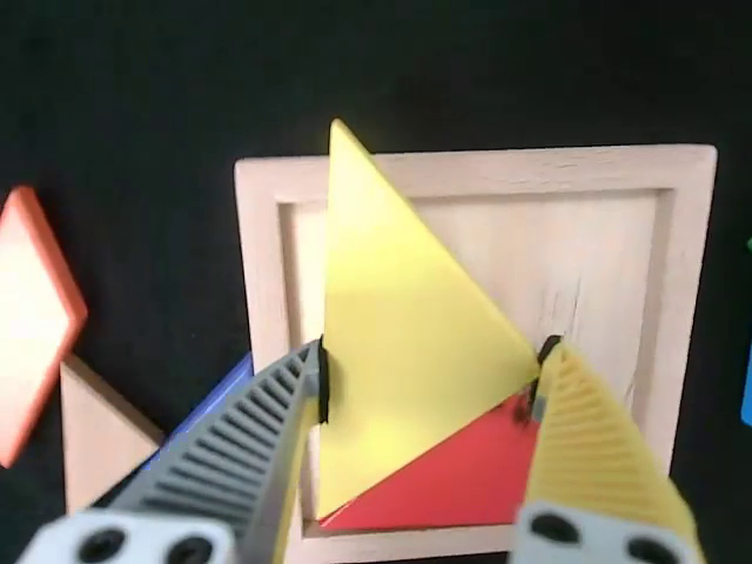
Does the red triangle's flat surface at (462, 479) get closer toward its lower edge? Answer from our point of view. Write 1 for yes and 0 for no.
0
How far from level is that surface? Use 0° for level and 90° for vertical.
4°
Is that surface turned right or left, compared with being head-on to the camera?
right
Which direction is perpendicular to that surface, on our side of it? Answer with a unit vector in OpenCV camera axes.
(0.15, 0.30, -0.94)
